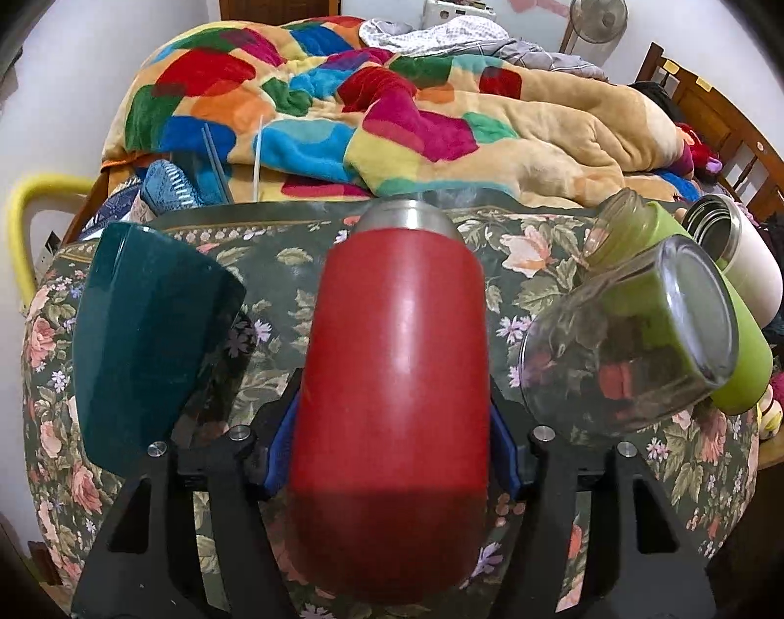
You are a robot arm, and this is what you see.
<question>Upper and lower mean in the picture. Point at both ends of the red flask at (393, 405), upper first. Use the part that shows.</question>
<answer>(411, 201) and (373, 602)</answer>
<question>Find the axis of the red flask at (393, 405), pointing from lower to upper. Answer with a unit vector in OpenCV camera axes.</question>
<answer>(0.09, -0.88, 0.46)</answer>
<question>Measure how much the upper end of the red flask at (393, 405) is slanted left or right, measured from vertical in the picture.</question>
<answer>5 deg right</answer>
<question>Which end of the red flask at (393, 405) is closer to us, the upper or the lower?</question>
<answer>lower</answer>
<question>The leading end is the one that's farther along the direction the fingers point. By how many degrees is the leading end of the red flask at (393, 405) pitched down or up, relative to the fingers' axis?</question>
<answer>45 deg up</answer>
